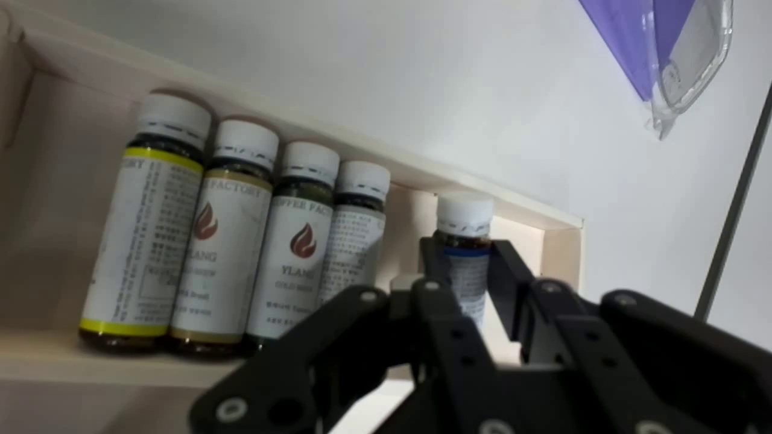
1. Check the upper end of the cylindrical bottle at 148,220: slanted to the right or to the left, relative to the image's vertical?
to the right
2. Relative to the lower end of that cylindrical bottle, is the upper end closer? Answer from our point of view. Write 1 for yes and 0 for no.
0
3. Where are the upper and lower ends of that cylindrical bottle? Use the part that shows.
181,98 and 113,350
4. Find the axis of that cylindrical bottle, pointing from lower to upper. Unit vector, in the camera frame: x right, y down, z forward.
x=0.12, y=-0.95, z=0.28
